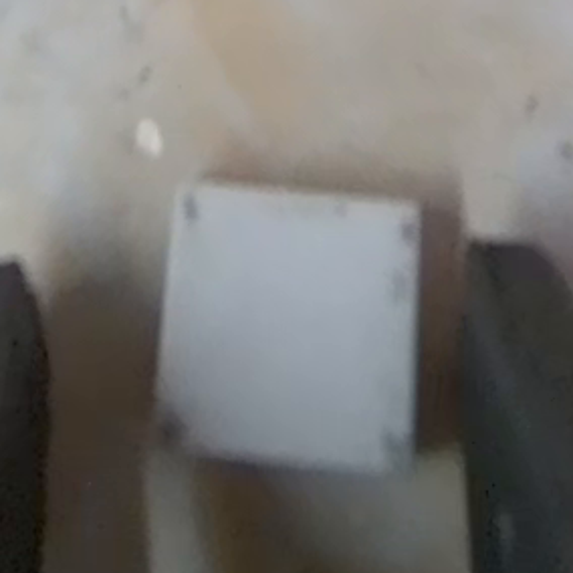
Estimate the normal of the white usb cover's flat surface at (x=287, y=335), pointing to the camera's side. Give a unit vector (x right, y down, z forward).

x=0.01, y=0.00, z=-1.00

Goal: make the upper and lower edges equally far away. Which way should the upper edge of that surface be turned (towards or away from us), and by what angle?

Turn it 2 degrees away from us

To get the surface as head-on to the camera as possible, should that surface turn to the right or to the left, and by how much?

Turn it 1 degree to the left

